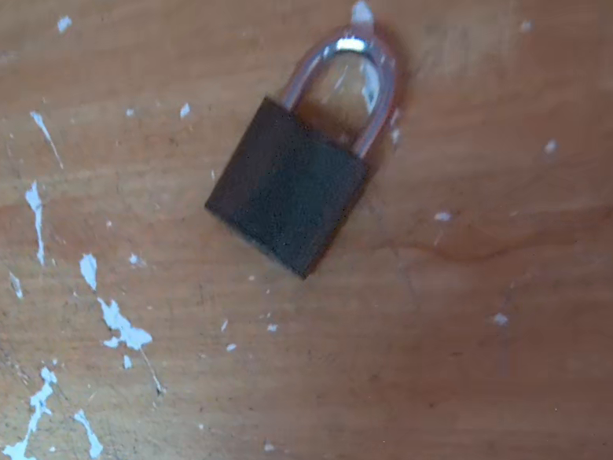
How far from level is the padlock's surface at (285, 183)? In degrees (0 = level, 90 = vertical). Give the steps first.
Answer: Normal (right, down, forward): x=-0.15, y=-0.28, z=-0.95
Up: x=-0.16, y=-0.24, z=-0.96
Result: 2 degrees.
